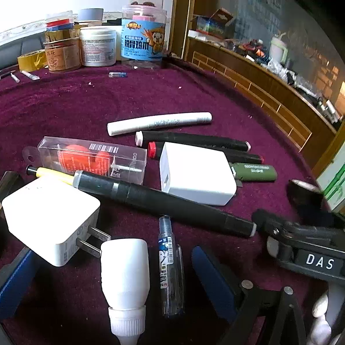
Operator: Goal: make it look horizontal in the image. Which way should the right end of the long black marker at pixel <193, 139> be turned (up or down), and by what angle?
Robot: turn it up by 6 deg
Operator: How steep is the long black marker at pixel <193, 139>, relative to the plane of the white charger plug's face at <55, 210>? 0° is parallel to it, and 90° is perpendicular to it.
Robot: 9 deg
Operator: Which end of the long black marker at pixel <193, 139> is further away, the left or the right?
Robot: the right end
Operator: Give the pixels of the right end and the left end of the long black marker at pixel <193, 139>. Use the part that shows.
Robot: <250, 147> and <135, 135>
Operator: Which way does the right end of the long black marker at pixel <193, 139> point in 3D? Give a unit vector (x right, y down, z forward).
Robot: x=0.93, y=0.00, z=0.37
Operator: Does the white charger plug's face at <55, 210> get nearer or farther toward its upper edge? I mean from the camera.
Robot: farther
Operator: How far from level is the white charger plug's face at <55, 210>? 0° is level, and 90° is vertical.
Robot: 16 deg
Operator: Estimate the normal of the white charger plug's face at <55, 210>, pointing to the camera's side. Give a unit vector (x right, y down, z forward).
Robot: x=0.37, y=-0.78, z=-0.50
